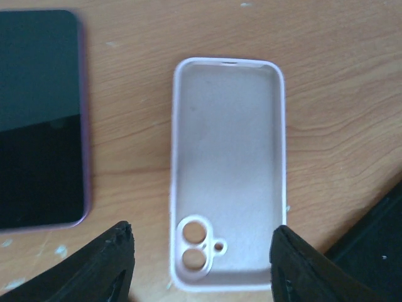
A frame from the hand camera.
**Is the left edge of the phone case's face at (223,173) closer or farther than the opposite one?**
Closer.

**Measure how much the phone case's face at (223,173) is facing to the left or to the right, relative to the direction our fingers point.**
6 deg right.

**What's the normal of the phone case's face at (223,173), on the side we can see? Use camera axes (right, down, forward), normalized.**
[0.07, -0.08, -0.99]

